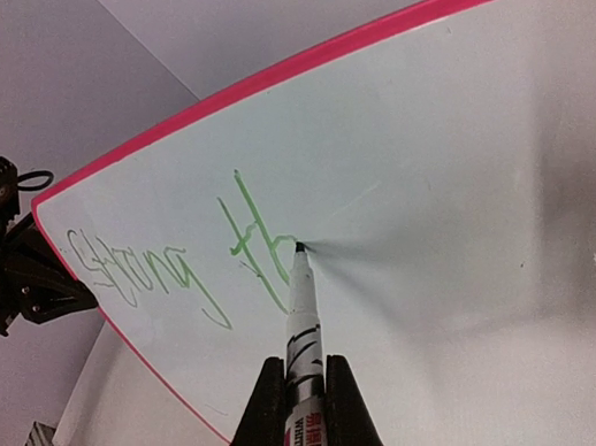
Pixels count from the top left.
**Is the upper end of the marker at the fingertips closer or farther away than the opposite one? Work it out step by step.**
Ends: upper (302, 243); lower (306, 445)
Axis, lower to upper (right, down, forward): x=0.01, y=-0.34, z=0.94
Result: farther away

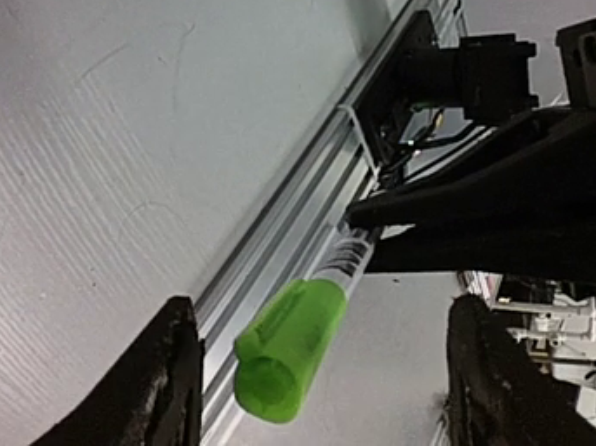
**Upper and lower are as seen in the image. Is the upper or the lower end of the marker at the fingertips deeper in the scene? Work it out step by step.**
Ends: upper (365, 226); lower (244, 410)
Axis, lower to upper (right, down, forward): x=0.27, y=-0.25, z=0.93
Result: upper

